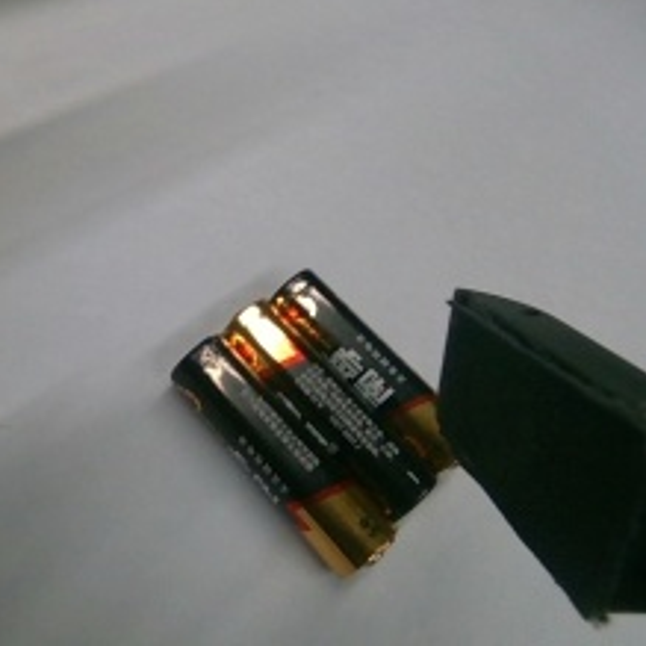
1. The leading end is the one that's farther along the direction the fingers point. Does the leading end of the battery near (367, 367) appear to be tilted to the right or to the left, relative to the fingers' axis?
To the left
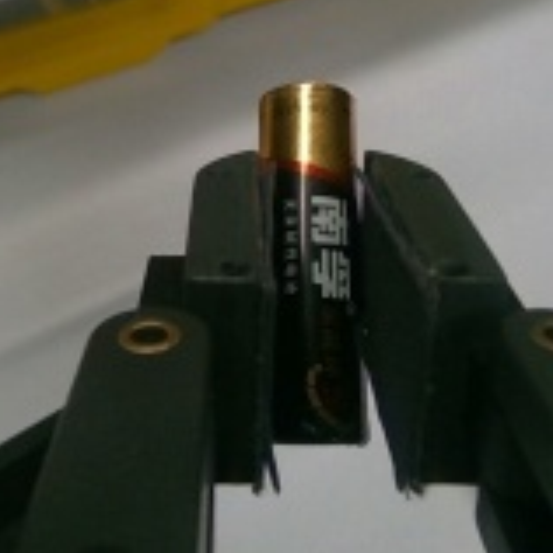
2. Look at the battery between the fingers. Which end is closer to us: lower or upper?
The lower end
